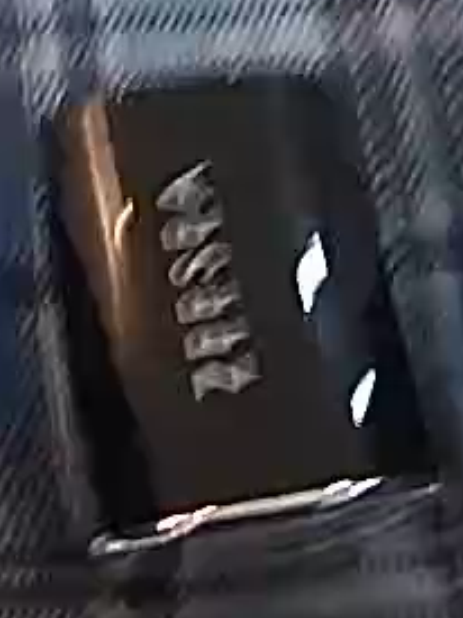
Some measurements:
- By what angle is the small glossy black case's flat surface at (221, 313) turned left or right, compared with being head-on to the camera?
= 2° right
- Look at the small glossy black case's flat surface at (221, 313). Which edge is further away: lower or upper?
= Upper
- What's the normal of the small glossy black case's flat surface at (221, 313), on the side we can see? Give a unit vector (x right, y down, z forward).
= x=0.04, y=-0.31, z=-0.95
